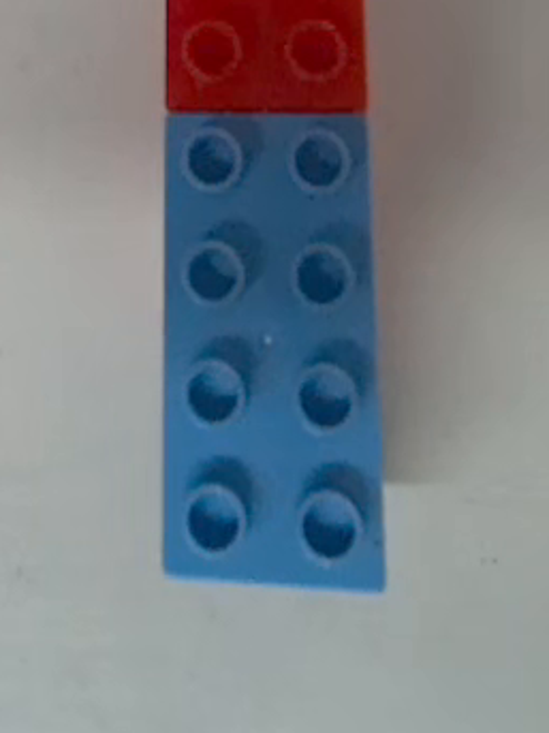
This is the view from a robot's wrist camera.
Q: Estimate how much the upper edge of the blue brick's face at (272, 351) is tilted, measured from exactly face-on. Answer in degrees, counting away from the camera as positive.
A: 3
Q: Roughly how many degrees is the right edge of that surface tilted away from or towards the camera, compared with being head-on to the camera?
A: 0°.
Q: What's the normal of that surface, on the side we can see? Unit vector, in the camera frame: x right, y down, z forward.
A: x=0.00, y=-0.05, z=-1.00
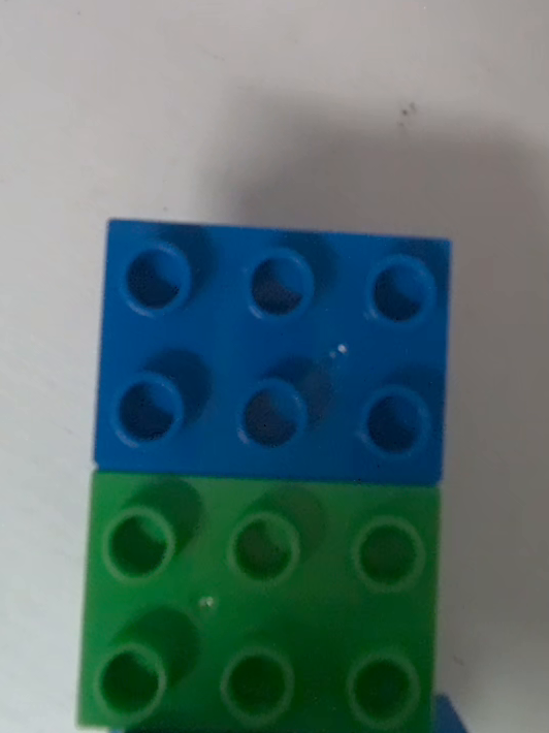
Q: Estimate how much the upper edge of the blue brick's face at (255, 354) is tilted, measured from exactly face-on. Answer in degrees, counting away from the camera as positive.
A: 5
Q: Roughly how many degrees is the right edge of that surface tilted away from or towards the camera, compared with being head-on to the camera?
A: Towards by 2°.
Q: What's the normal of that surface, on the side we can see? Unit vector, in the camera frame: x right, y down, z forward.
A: x=-0.01, y=-0.07, z=-1.00
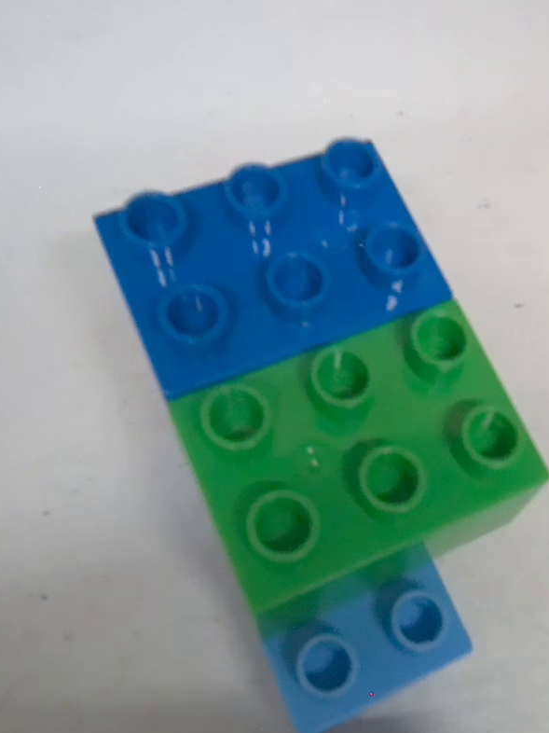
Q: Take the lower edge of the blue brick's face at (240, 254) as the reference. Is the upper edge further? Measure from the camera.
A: Yes.
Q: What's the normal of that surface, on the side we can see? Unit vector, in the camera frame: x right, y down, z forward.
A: x=-0.02, y=-0.52, z=-0.85
